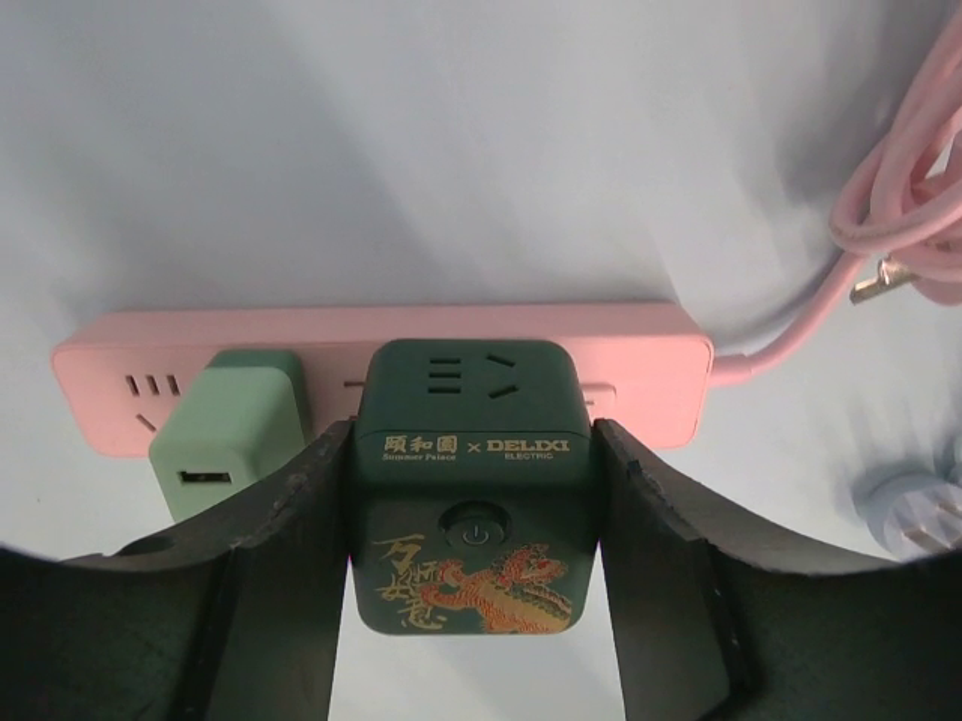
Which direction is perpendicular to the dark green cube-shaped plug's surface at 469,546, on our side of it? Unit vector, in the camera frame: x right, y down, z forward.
[0.05, 0.48, -0.88]
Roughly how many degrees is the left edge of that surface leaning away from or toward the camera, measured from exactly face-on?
toward by 3 degrees
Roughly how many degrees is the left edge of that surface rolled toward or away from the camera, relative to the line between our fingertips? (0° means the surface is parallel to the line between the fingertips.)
toward by 3 degrees
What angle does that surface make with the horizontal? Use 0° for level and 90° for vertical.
3 degrees
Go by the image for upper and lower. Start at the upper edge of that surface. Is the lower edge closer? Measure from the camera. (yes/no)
no
